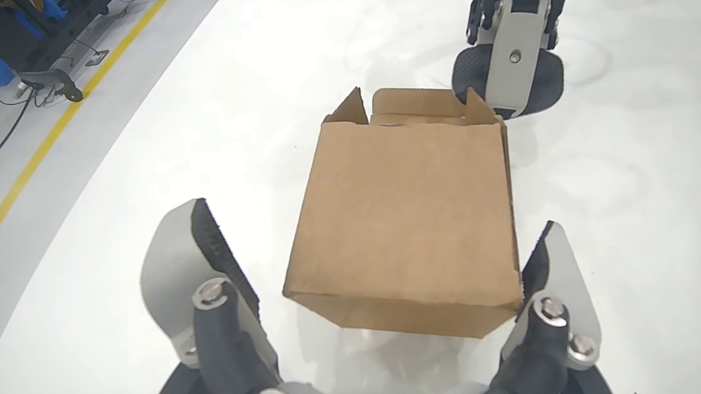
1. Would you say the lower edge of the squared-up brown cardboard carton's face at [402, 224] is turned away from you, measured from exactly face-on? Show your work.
Normal (right, down, forward): [-0.16, -0.50, -0.85]
Result: No.
